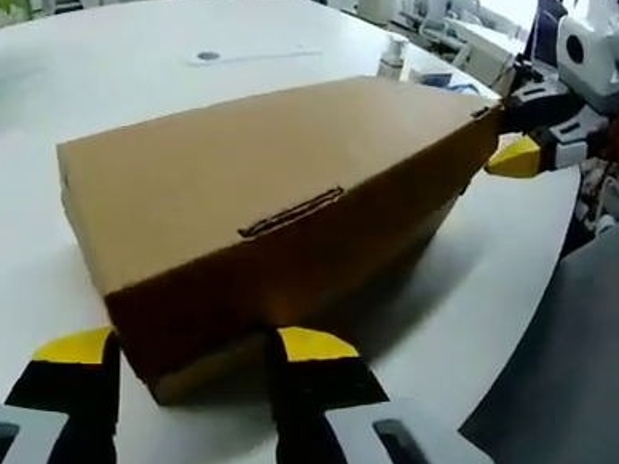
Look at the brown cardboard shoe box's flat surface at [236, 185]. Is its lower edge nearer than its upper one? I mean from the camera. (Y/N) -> Y
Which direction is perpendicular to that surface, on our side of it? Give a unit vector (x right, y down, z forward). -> (0.07, -0.79, -0.60)
